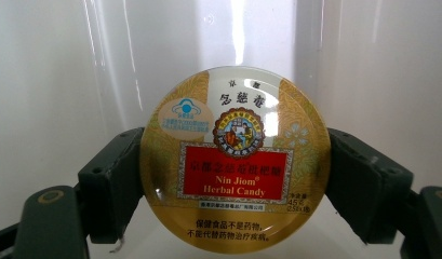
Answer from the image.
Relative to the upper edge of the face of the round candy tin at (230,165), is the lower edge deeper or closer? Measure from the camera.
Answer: deeper
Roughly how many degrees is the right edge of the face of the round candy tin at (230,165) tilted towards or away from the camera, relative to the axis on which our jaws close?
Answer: 2° away
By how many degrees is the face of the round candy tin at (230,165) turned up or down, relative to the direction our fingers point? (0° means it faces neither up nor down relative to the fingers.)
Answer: 9° up
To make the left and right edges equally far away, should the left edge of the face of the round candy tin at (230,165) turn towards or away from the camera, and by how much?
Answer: turn it 6° away from the camera
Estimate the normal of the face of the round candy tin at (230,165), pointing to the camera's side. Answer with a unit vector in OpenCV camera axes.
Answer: [0.07, 0.16, -0.98]
